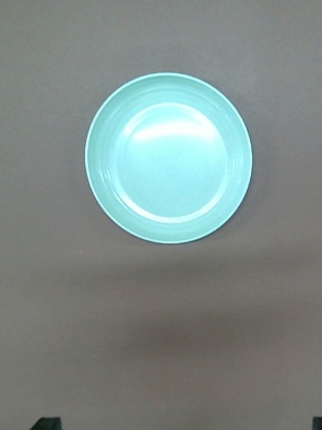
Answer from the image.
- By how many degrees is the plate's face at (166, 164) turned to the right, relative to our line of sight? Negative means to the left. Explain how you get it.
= Normal (right, down, forward): [-0.07, 0.11, -0.99]
Result: -3
